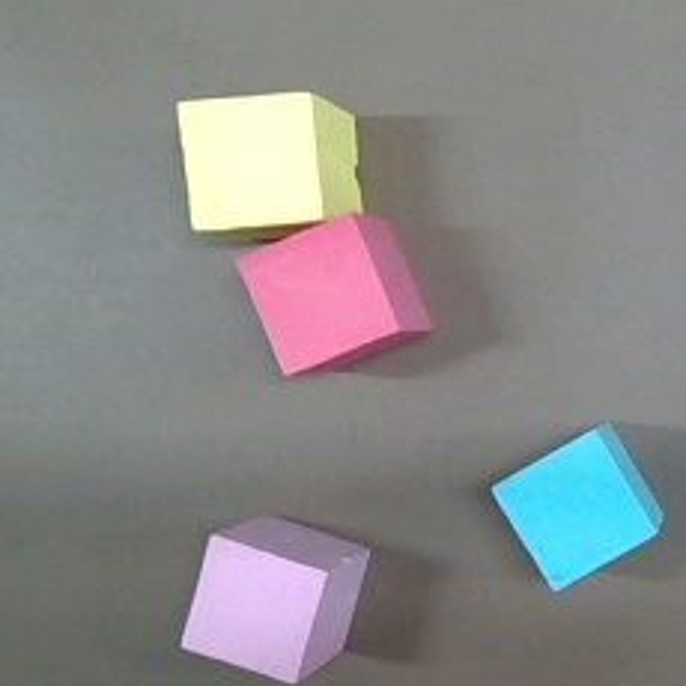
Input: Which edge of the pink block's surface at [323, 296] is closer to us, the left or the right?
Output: right
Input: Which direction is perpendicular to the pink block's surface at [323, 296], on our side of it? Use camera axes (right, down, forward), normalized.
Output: x=-0.37, y=0.03, z=-0.93
